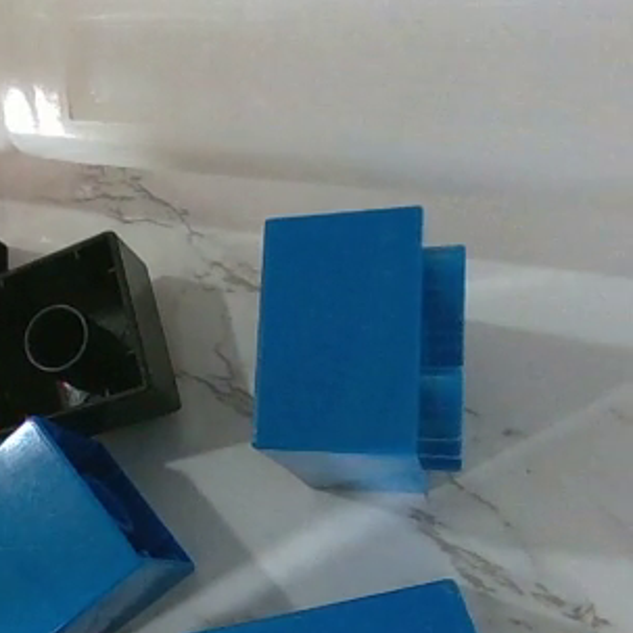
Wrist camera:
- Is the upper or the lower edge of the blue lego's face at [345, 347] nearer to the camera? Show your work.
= Normal (right, down, forward): x=-0.13, y=-0.27, z=-0.95
Result: The lower edge
